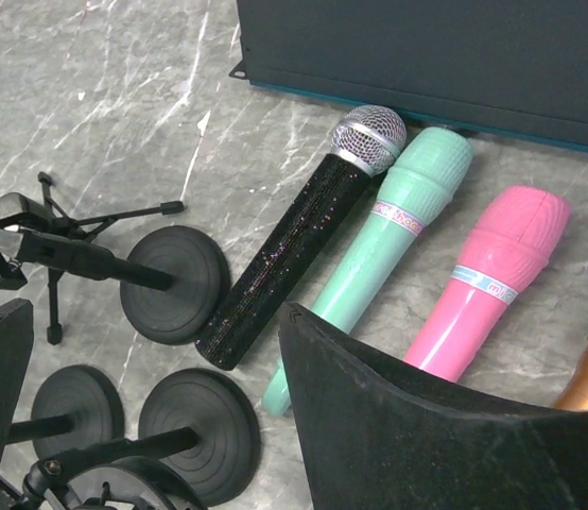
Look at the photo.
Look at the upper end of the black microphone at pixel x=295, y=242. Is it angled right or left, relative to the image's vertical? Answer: right
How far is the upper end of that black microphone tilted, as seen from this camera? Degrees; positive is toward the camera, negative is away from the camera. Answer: 2
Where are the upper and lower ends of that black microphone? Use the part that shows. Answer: x=391, y=110 and x=208, y=361
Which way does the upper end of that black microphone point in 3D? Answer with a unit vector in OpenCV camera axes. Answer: [0.58, -0.81, -0.06]
